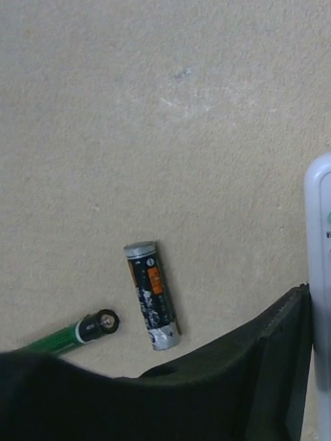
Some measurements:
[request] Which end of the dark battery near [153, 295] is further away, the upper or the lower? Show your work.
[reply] Ends: upper [138, 242]; lower [168, 348]
Axis, lower to upper (right, down, forward): (-0.23, -0.97, -0.12)
Result: Lower
